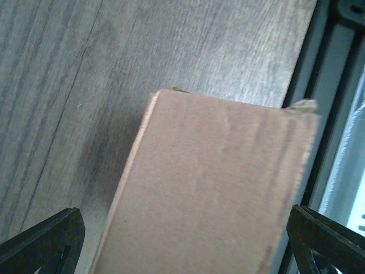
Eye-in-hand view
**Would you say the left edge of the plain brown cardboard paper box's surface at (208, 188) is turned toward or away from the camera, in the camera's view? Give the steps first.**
Normal (right, down, forward): (-0.54, -0.23, -0.81)
Result: away

